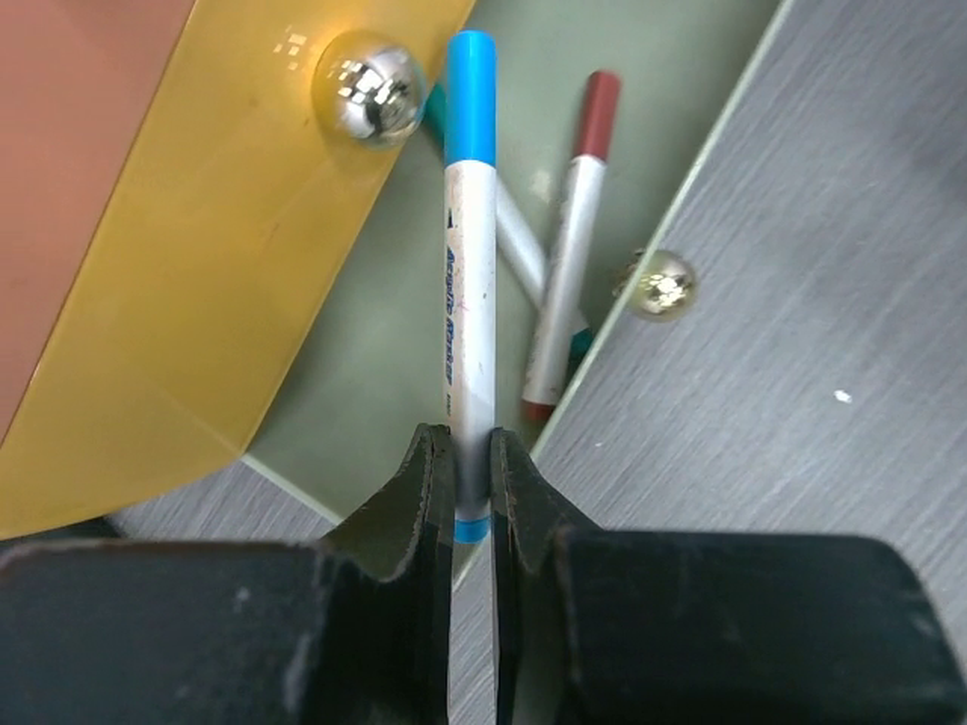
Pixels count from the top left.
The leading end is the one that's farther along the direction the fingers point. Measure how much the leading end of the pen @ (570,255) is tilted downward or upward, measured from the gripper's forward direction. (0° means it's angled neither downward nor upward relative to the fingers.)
43 degrees up.
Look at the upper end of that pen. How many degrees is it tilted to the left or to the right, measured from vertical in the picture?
12 degrees right.
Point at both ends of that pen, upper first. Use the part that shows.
(608,71) and (535,419)
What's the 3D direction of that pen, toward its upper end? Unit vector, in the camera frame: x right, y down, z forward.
(0.20, -0.98, -0.05)
